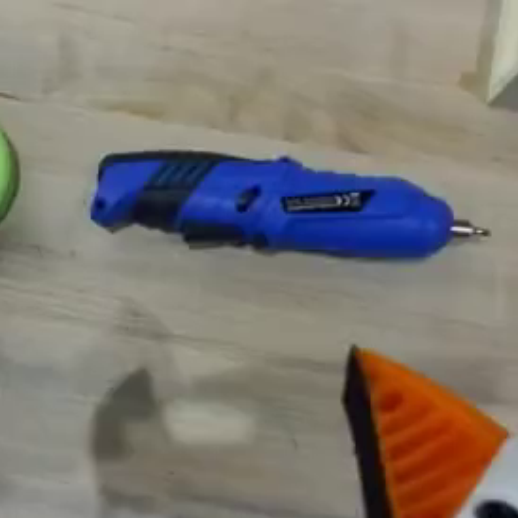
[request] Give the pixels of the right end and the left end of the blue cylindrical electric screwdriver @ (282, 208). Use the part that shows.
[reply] (487, 239) and (94, 180)
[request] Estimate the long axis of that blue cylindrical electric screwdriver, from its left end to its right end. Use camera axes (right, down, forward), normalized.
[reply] x=0.99, y=0.16, z=0.03
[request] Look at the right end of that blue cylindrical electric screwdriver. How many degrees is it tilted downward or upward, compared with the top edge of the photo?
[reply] Down by 9°
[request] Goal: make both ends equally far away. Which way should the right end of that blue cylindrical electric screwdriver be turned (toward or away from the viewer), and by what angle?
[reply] Turn it toward the viewer by 3°
